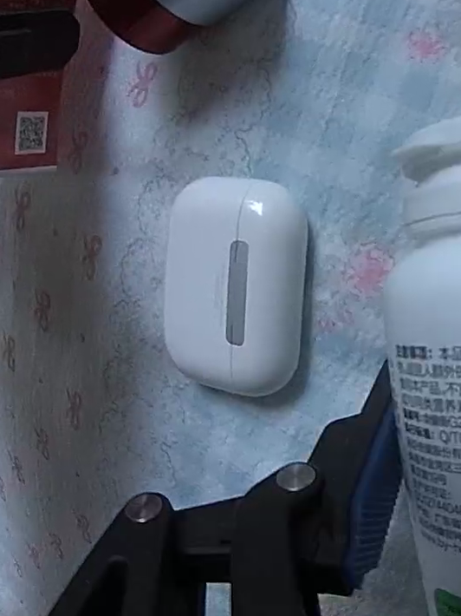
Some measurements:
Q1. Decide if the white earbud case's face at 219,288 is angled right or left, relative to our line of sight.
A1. left

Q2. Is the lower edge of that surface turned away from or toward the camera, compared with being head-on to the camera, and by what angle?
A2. away from the camera by 6 degrees

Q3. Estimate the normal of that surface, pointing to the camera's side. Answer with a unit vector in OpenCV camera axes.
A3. x=-0.59, y=0.12, z=-0.80

